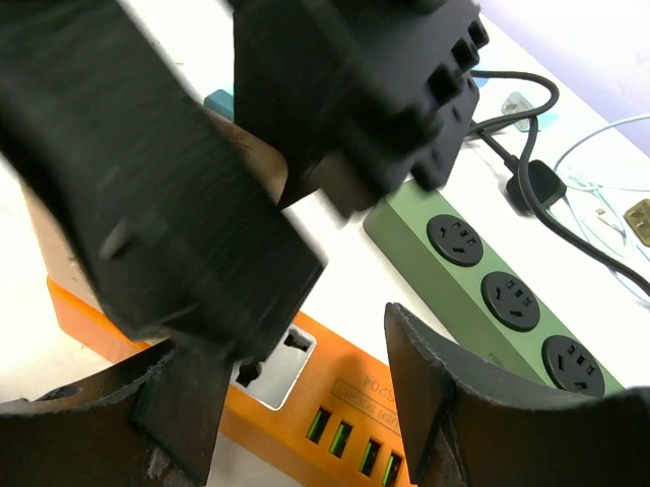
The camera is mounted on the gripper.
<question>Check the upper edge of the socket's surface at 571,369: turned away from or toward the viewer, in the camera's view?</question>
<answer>Away</answer>
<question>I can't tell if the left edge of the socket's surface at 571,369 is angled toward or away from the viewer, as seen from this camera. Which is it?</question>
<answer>Toward</answer>
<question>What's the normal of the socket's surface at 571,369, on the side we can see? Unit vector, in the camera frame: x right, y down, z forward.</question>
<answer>x=0.31, y=-0.55, z=-0.78</answer>
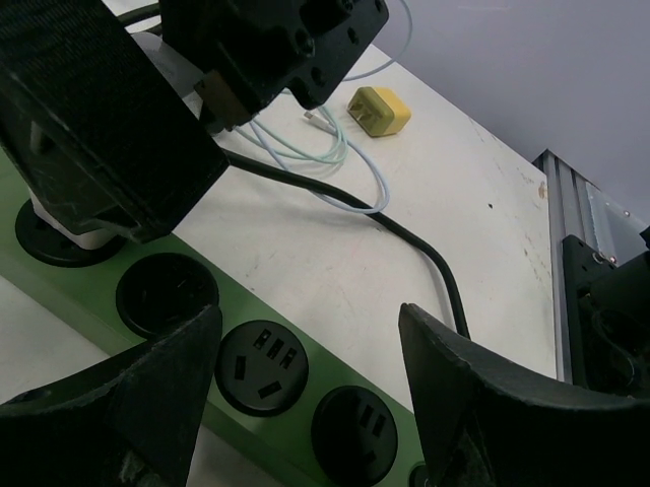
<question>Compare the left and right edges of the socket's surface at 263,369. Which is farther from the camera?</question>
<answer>Right</answer>
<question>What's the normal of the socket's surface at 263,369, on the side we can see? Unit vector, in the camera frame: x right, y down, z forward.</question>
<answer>x=0.44, y=-0.56, z=-0.70</answer>
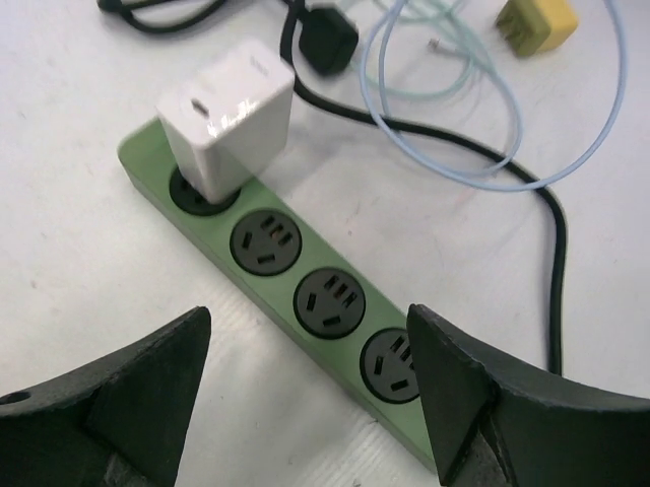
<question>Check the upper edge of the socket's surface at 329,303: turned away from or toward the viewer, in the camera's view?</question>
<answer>Away</answer>
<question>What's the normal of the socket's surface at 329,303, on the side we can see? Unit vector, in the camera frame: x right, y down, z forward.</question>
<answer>x=0.15, y=-0.32, z=-0.93</answer>
